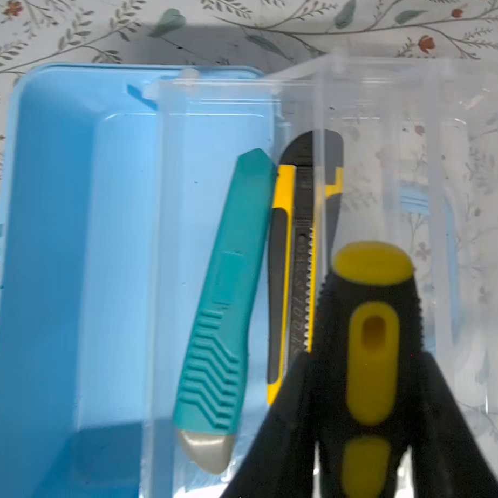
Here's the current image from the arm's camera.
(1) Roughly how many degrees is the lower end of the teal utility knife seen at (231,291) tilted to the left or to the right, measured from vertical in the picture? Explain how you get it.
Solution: Ends: lower (195,475); upper (258,149)
Result: To the left by 11°
